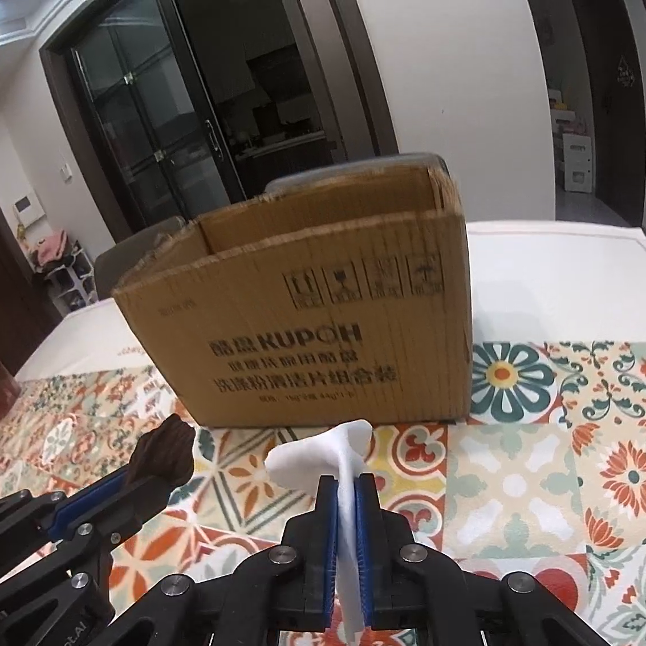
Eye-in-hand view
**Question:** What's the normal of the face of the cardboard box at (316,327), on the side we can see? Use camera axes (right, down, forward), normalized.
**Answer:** [-0.19, 0.59, -0.78]

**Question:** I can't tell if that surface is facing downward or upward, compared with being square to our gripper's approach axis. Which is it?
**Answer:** Down.

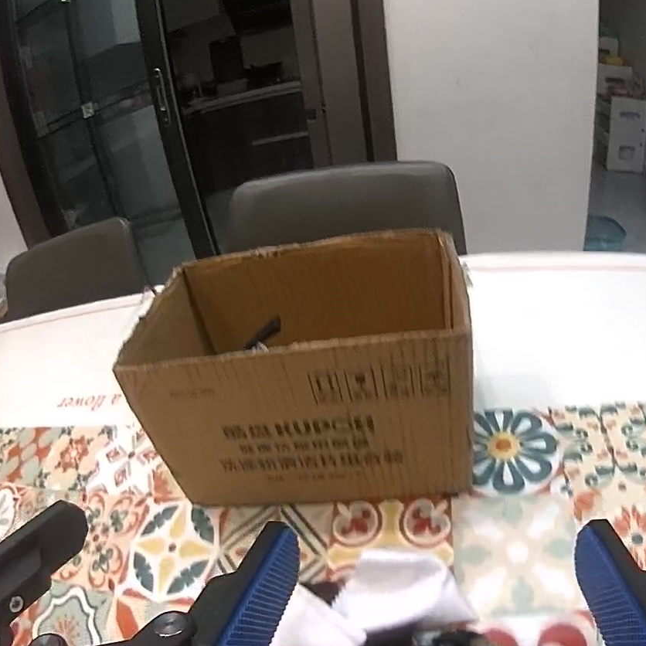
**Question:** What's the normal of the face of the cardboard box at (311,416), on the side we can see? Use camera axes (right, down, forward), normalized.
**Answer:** [-0.12, 0.57, -0.81]

